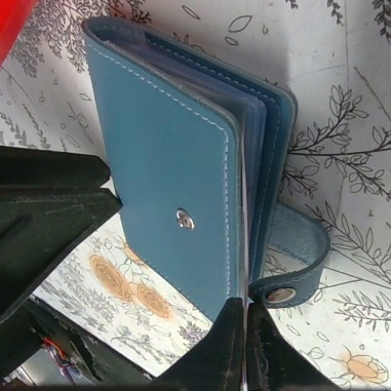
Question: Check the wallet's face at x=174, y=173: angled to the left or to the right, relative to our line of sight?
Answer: Left.

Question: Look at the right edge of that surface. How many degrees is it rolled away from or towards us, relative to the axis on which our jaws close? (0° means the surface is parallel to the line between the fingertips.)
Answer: 44 degrees towards.

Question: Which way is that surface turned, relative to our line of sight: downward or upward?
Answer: Down.

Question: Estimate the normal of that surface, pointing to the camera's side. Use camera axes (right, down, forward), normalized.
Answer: (-0.76, 0.44, -0.48)

